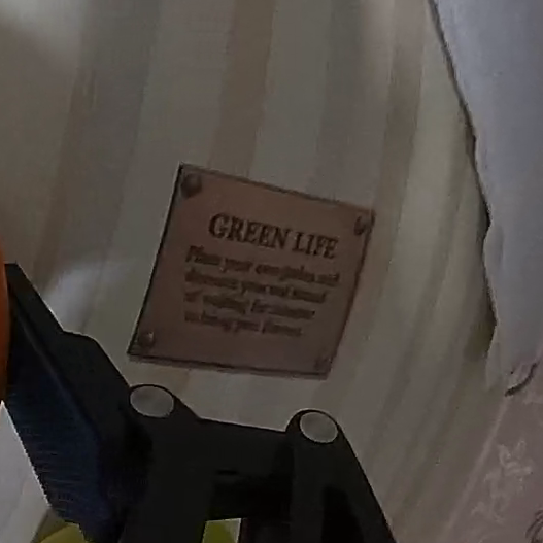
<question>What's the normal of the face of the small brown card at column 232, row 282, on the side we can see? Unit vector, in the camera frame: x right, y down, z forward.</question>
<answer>[0.56, 0.24, -0.79]</answer>
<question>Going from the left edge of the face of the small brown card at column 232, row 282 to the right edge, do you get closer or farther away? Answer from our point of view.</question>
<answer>farther away</answer>
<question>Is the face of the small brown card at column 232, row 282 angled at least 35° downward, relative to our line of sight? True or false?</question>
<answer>false</answer>
